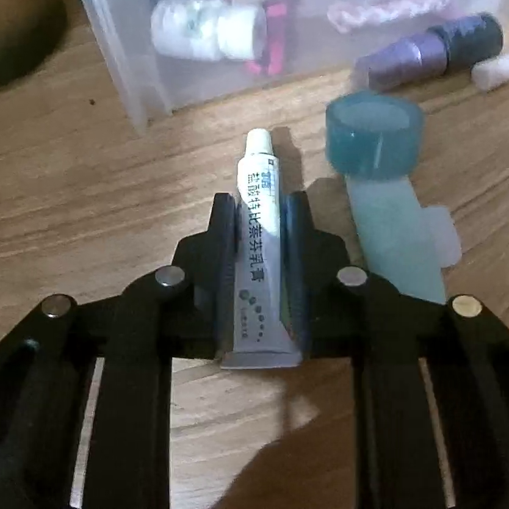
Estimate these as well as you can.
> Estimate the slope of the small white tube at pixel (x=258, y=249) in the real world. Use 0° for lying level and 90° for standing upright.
6°
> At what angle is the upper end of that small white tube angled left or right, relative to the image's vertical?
0°
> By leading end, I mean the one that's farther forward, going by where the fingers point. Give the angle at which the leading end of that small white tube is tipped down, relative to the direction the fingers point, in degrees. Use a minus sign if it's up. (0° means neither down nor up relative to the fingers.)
-29
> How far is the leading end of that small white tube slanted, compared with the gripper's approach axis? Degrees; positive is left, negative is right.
0
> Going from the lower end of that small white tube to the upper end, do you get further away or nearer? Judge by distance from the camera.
further away
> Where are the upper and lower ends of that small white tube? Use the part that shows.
(x=259, y=129) and (x=257, y=368)
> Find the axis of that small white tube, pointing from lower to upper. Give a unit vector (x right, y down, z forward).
[0.01, -0.91, 0.41]
